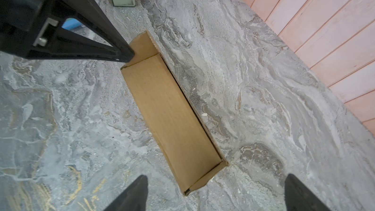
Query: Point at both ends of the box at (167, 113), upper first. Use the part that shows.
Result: (128, 38) and (204, 185)
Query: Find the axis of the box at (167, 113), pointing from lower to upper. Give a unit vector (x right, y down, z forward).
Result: (-0.49, -0.84, 0.21)
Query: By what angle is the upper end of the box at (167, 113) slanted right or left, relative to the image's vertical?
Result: 28 degrees left
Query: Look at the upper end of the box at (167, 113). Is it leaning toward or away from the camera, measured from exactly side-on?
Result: away from the camera
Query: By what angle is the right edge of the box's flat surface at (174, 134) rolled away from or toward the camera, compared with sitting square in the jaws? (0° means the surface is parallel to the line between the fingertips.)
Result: 10 degrees away from the camera
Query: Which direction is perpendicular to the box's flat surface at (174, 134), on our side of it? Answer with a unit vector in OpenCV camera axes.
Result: (0.01, -0.28, -0.96)
